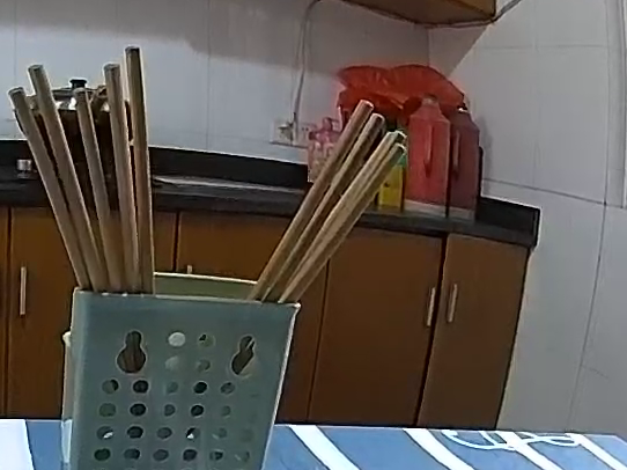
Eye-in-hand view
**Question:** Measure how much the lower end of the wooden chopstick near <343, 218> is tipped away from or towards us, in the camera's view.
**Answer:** 12° away

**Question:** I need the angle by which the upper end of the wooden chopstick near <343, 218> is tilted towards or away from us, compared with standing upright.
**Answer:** 11° towards

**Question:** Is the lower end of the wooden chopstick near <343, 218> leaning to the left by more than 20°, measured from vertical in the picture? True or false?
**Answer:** true

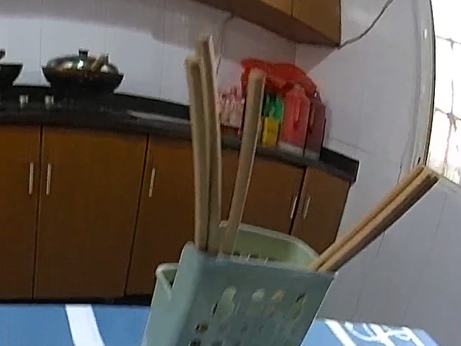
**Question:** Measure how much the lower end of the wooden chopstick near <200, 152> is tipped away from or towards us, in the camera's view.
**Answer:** 31° away

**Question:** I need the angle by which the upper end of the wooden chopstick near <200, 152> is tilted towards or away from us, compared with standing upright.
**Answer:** 24° towards

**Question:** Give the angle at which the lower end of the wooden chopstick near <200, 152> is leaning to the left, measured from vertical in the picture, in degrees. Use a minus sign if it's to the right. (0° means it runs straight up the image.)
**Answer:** -3

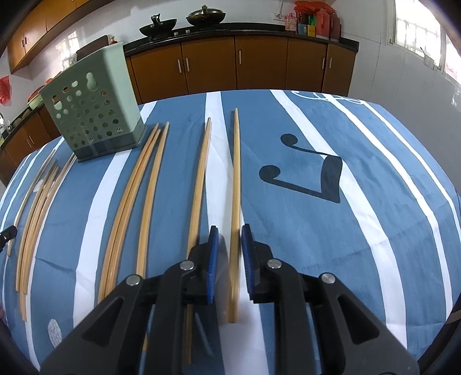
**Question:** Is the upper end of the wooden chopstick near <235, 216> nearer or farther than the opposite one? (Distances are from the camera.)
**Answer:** farther

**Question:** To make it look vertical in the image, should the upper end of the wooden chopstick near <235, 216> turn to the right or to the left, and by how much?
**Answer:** turn it 1° left

